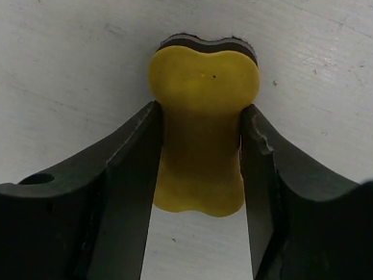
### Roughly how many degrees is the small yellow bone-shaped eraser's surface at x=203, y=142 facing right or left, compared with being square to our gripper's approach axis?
Left by 3 degrees

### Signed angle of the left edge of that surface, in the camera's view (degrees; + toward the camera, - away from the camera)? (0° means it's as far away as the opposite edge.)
-6

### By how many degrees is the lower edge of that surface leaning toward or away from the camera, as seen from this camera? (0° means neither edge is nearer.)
Away from the camera by 29 degrees

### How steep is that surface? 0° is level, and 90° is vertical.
3 degrees

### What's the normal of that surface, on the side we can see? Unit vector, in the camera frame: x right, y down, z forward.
x=-0.13, y=0.48, z=-0.87

